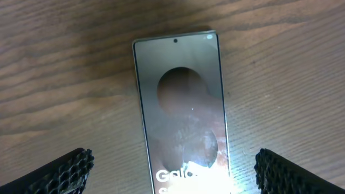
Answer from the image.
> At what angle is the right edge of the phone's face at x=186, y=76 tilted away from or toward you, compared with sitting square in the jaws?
2° away
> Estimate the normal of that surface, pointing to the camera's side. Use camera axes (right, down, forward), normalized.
x=0.02, y=0.16, z=-0.99
